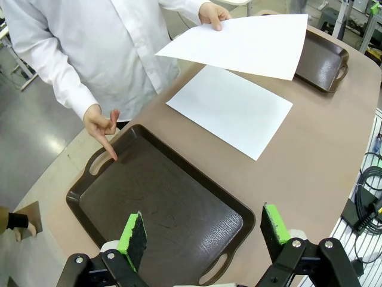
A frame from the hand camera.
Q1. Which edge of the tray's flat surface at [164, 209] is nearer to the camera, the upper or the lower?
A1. lower

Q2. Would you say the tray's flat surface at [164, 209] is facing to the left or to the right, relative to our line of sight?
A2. left

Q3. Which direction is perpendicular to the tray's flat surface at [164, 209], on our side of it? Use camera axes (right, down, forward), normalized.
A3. x=-0.12, y=-0.47, z=-0.88

